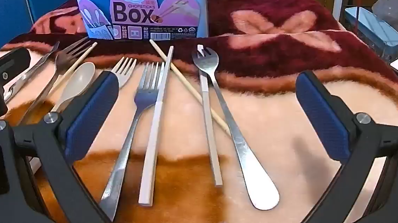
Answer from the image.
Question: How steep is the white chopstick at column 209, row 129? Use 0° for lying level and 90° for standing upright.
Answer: 5 degrees

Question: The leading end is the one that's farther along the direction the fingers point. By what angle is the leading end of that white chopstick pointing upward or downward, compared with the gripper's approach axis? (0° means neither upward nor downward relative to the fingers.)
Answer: 1 degree up

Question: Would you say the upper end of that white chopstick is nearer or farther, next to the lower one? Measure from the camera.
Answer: farther

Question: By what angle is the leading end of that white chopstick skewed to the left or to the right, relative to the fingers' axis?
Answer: 5 degrees left

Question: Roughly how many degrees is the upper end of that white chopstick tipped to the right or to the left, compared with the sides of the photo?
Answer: 8 degrees left

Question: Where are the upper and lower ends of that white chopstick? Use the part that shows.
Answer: column 201, row 70 and column 218, row 186

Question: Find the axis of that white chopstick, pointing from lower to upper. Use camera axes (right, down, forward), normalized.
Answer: [-0.05, -0.68, 0.73]

